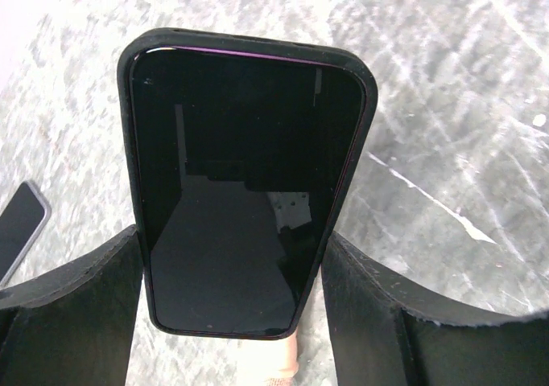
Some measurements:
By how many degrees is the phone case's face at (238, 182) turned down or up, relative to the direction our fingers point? up by 15 degrees
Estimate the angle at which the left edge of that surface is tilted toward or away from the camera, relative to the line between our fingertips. toward by 1 degree
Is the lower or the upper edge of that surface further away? lower
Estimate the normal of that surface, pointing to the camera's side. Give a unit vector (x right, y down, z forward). x=0.05, y=0.59, z=-0.81
